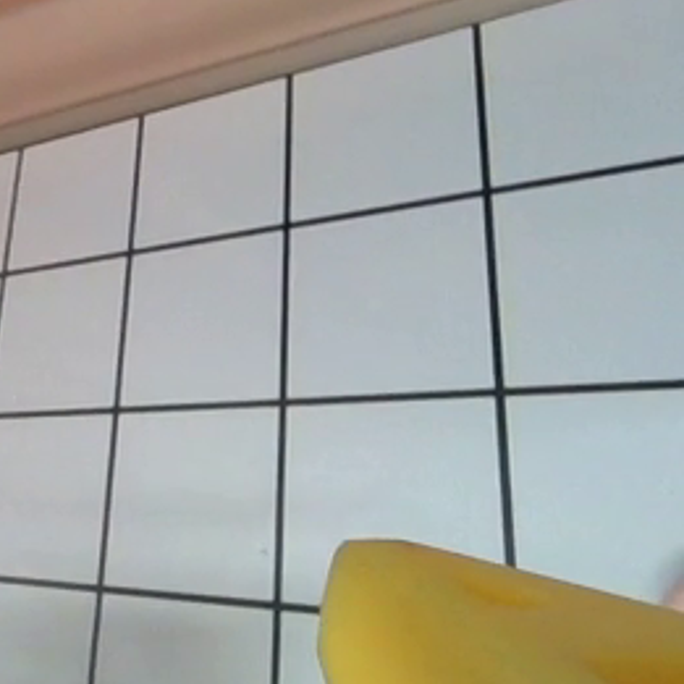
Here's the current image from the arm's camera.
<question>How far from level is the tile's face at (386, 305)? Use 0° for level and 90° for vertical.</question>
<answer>0°</answer>
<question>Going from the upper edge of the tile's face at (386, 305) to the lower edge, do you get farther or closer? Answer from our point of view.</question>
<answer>Closer</answer>
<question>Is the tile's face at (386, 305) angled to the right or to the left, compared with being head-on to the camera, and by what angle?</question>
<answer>23° to the left</answer>
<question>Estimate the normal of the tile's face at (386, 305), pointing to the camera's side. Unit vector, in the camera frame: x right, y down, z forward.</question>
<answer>[-0.39, -0.32, -0.87]</answer>
